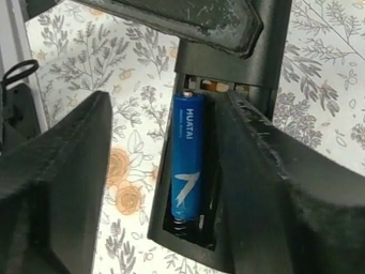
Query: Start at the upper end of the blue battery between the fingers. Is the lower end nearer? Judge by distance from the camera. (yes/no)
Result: no
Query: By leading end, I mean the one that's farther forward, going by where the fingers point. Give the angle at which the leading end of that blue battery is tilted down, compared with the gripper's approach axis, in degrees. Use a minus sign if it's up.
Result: -40
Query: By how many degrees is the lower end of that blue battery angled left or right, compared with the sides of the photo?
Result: 0°
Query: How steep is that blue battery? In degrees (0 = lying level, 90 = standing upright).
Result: 33°
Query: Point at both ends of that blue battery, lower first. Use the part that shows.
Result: (186, 223) and (187, 91)
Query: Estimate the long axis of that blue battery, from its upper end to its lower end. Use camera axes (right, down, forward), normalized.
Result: (-0.01, 0.98, 0.20)
